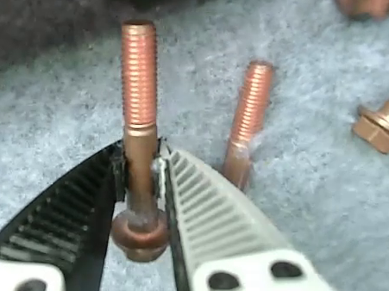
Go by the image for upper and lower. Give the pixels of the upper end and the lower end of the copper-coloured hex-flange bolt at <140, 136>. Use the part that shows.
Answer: <141, 21> and <138, 261>
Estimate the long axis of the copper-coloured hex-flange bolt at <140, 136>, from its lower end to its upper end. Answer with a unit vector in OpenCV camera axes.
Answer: (0.07, -0.87, -0.49)
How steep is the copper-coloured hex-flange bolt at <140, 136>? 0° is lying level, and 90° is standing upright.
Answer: 2 degrees.
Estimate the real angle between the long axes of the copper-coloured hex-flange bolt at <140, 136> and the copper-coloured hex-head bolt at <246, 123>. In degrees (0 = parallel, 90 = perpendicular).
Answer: 8 degrees.
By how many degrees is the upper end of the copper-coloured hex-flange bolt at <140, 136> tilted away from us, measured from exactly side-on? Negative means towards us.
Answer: -31
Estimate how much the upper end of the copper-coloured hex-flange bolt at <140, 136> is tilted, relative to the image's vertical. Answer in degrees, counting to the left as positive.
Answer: -1
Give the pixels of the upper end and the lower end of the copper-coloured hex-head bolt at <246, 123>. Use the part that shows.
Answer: <263, 61> and <229, 185>
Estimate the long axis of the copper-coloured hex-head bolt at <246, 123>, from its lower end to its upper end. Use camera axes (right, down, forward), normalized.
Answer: (0.20, -0.86, -0.48)
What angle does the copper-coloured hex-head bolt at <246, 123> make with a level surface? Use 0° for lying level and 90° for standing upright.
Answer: 1 degree.
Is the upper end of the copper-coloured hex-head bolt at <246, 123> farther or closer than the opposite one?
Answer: Closer.
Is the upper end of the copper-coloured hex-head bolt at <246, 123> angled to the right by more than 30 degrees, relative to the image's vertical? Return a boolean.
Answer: False
